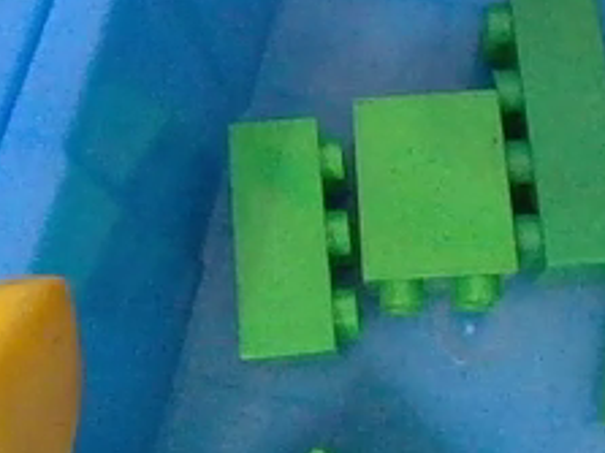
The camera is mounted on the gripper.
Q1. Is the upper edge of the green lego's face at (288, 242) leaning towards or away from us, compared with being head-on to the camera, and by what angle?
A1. 8° away

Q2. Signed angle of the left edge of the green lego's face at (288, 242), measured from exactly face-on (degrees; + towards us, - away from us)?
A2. -6

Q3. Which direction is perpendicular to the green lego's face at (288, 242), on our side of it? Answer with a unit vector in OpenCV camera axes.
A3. [-0.08, -0.15, -0.98]

